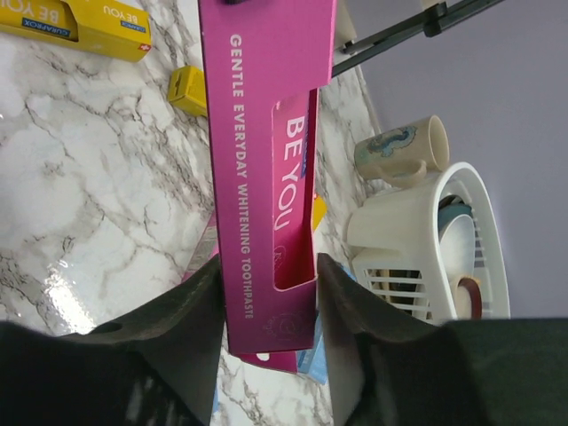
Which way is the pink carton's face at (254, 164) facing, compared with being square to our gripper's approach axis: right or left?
Right.
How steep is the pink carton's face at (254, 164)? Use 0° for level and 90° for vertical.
47°.
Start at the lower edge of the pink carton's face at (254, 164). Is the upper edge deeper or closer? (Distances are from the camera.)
Closer.
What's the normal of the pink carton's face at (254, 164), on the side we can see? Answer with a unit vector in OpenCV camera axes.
[0.14, 0.39, -0.91]
